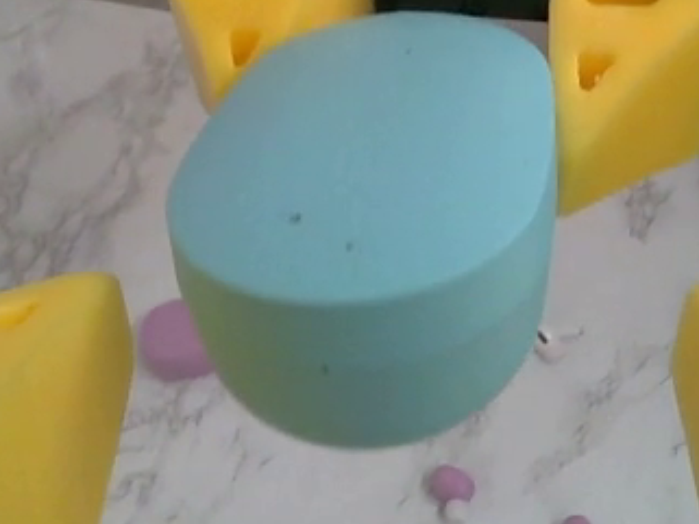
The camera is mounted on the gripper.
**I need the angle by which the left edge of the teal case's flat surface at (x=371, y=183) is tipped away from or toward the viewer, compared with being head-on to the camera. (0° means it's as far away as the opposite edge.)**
7 degrees away

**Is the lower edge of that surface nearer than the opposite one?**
yes

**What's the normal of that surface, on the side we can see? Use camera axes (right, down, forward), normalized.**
x=-0.10, y=-0.65, z=-0.75

